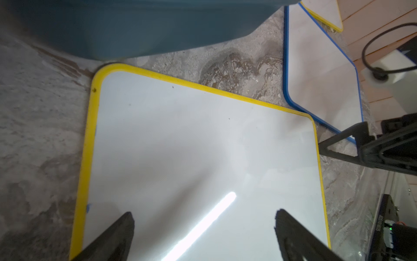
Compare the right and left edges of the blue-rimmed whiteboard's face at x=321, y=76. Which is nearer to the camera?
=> The left edge
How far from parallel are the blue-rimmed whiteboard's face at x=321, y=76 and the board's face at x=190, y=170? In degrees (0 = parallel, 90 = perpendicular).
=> 0°
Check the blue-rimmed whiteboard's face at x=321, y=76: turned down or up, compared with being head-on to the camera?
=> Up
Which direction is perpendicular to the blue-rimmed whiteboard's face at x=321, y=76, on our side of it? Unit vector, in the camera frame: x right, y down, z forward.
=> [0.49, -0.17, -0.86]
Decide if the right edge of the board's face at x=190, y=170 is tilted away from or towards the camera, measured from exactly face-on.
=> Away from the camera
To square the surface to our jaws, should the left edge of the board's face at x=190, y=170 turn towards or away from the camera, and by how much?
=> Turn it 28° away from the camera
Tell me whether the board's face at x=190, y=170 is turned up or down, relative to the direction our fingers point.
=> Up
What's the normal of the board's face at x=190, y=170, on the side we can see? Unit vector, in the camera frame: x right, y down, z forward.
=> [0.49, -0.17, -0.86]
